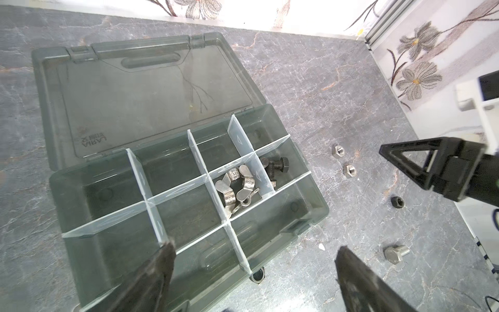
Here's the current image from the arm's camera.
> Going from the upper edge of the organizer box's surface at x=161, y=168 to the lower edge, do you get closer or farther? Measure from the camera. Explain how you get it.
Normal (right, down, forward): [0.29, -0.34, -0.89]
Result: Closer
